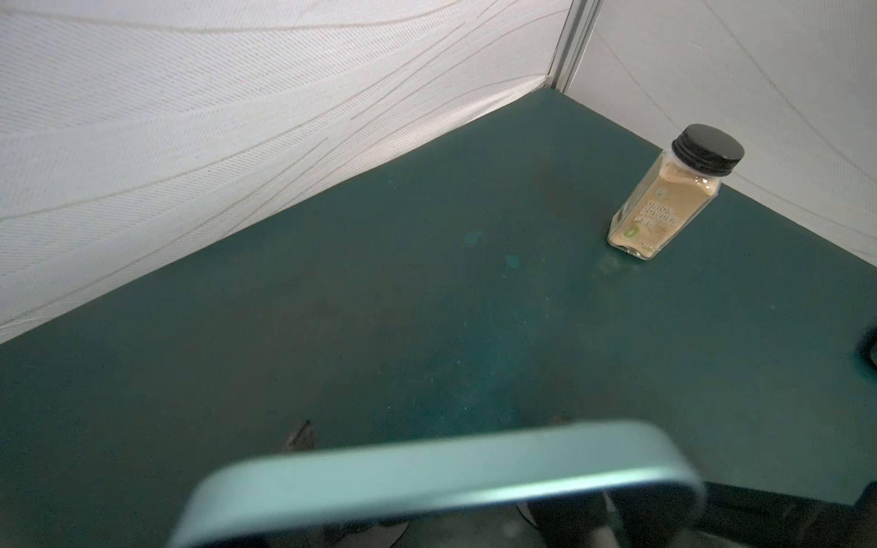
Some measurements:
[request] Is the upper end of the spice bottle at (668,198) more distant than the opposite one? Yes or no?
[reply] no
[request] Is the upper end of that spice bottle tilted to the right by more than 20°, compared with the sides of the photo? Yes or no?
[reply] yes
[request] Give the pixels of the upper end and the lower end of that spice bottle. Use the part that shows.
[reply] (721,131) and (624,253)
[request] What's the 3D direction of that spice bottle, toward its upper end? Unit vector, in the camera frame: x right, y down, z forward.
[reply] (0.10, -0.61, -0.78)
